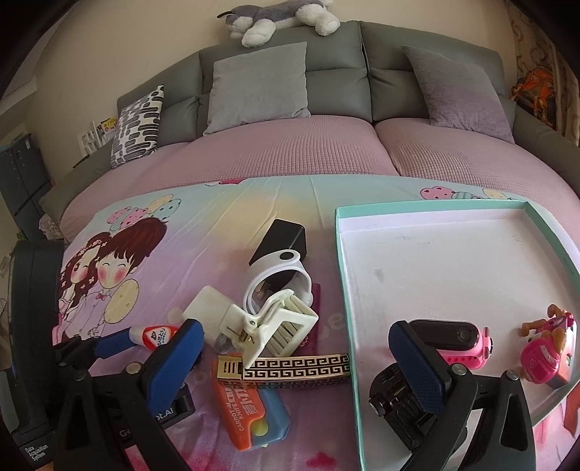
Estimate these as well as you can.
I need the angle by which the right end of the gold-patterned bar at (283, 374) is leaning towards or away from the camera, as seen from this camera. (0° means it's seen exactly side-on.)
2 deg away
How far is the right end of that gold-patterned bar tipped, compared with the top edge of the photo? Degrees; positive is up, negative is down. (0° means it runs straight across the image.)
2
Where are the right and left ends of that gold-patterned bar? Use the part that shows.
(350, 368) and (216, 372)
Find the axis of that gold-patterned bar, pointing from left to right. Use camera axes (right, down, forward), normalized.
[1.00, 0.01, 0.08]
